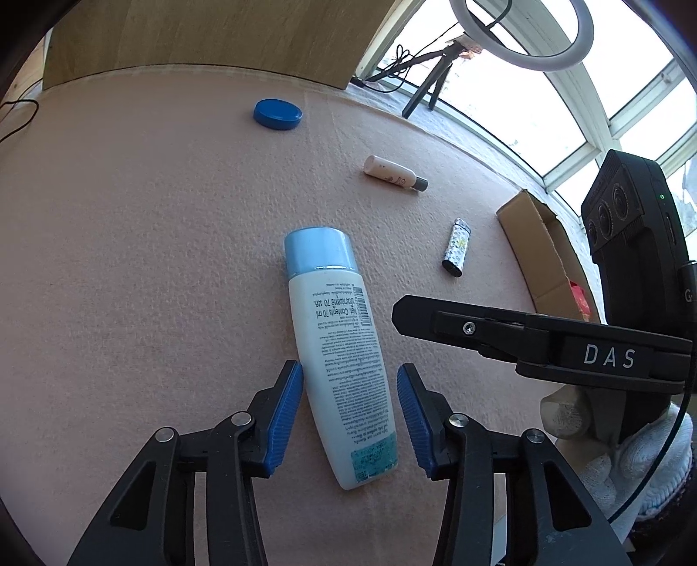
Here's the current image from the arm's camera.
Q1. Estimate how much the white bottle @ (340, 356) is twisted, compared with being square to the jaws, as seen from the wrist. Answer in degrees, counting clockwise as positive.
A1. -14

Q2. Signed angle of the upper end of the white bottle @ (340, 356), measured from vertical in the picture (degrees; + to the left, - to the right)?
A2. 12

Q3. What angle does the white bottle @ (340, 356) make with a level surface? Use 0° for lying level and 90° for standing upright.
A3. 3°

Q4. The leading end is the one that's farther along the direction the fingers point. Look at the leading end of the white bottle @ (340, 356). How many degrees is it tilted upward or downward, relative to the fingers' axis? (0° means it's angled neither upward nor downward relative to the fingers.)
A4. 58° upward

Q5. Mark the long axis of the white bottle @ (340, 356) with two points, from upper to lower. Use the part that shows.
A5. (314, 226) and (370, 484)

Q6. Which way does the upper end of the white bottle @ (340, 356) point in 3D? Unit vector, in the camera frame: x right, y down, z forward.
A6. (-0.21, -0.92, 0.33)

